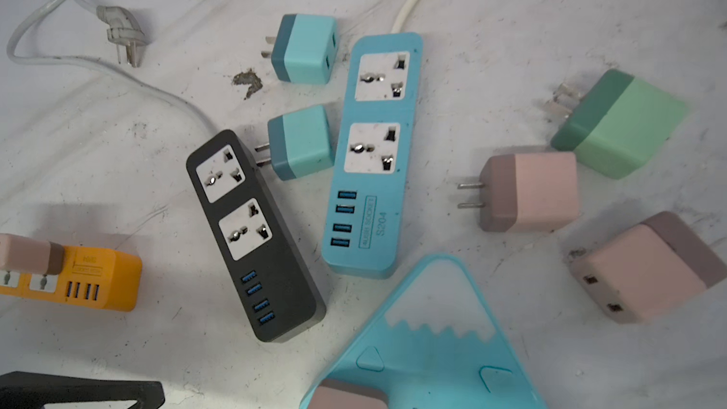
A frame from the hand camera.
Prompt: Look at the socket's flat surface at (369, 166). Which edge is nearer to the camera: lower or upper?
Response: lower

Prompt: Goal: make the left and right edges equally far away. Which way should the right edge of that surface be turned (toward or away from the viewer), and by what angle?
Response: turn it away from the viewer by 6 deg

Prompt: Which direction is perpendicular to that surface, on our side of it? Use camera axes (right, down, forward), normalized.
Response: [-0.10, -0.35, -0.93]

